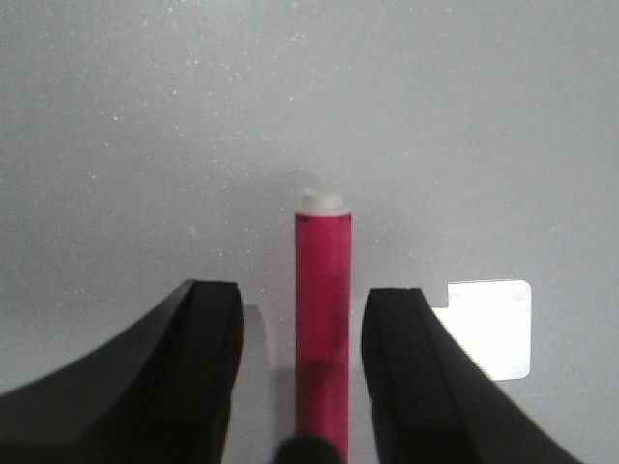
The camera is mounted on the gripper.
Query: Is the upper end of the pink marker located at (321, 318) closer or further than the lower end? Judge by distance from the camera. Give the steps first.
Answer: Ends: upper (321, 192); lower (320, 462)
Axis, lower to upper (right, down, forward): x=0.00, y=-0.98, z=-0.18
Result: closer
